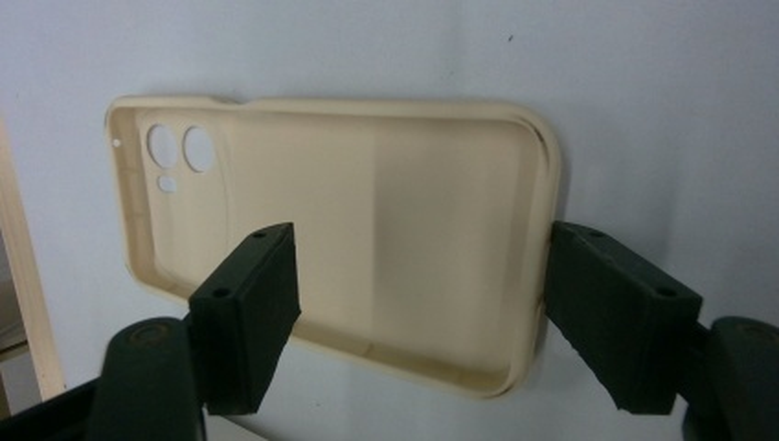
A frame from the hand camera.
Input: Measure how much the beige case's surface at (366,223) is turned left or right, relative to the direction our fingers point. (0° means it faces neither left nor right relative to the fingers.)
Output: 26° left.
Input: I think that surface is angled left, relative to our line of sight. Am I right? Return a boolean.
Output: True
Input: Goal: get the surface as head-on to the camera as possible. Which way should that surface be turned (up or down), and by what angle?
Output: Turn it 14° up.
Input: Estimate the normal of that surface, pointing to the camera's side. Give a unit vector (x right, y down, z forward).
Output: (-0.43, 0.21, -0.88)
